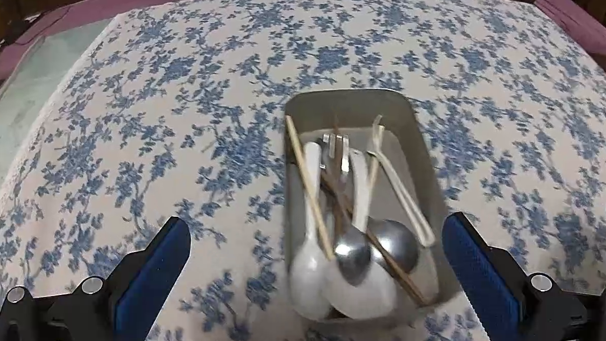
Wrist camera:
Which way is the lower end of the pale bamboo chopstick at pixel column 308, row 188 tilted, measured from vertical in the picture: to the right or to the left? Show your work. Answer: Ends: lower column 332, row 260; upper column 286, row 115
Result: To the right
